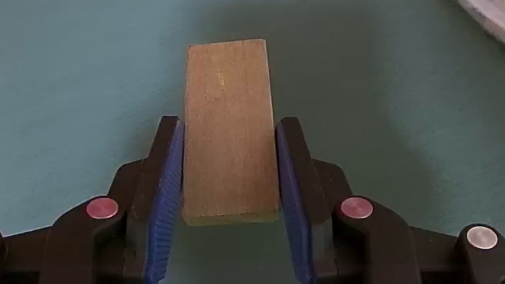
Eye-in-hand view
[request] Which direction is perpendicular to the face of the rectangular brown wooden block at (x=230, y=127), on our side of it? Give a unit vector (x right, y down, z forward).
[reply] (-0.04, -0.36, -0.93)
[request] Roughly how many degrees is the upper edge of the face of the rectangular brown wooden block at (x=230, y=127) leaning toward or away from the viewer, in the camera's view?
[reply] away from the viewer by 23 degrees
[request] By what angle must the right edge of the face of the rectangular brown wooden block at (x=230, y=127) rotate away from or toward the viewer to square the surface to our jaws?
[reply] turn it away from the viewer by 5 degrees
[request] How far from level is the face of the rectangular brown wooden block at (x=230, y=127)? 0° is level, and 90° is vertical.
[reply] 9 degrees
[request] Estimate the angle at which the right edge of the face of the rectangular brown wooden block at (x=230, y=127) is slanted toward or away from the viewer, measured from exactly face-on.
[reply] toward the viewer by 5 degrees
